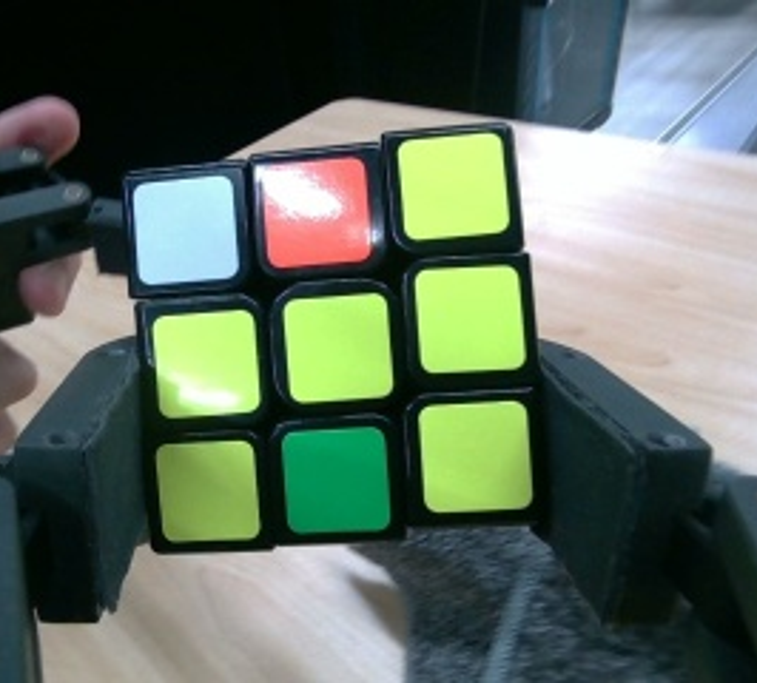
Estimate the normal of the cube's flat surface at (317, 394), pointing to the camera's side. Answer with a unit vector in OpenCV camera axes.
x=0.09, y=-0.03, z=-1.00
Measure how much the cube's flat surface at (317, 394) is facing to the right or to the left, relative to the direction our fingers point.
To the left by 5 degrees.
